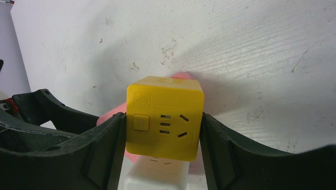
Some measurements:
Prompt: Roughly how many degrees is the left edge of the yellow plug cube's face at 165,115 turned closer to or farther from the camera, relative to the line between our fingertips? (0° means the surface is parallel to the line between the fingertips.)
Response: Farther by 9 degrees

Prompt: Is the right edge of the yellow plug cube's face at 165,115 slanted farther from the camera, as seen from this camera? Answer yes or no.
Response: No

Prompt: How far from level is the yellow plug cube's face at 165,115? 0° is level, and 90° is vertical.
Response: 28 degrees

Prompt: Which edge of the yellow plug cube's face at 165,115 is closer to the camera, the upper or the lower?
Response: Upper

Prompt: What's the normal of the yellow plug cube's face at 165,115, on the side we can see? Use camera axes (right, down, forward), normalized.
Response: x=-0.14, y=0.12, z=-0.98

